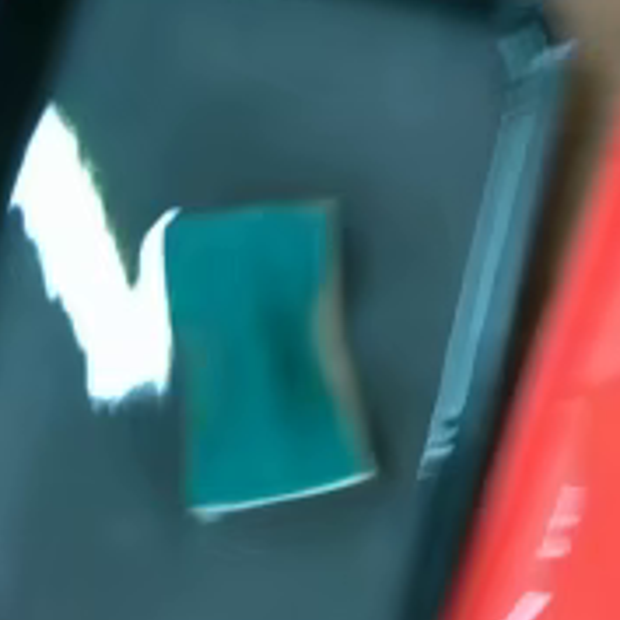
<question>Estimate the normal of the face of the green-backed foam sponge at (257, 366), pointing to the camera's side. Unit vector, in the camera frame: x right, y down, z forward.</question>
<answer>(-0.12, -0.06, -0.99)</answer>
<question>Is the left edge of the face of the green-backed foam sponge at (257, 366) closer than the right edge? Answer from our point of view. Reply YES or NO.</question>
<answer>NO</answer>
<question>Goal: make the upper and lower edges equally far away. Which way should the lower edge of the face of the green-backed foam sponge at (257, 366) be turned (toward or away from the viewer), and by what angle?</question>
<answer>Turn it away from the viewer by 1 deg</answer>
